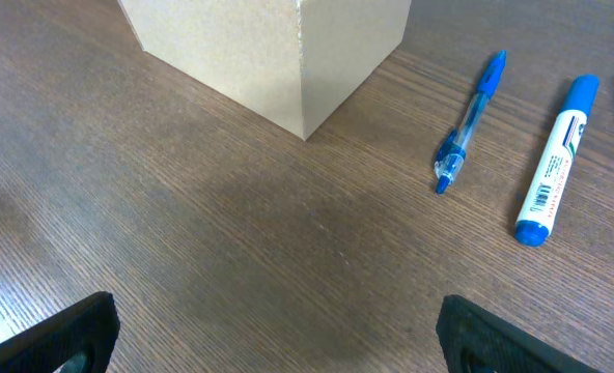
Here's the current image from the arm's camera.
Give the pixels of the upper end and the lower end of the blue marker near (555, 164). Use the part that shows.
(589, 75) and (526, 245)
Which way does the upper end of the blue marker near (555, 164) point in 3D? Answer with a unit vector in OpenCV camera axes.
x=0.54, y=-0.72, z=0.43
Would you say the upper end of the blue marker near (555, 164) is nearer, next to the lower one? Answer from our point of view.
No.
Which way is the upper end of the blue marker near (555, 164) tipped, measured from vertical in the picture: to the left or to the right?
Right.
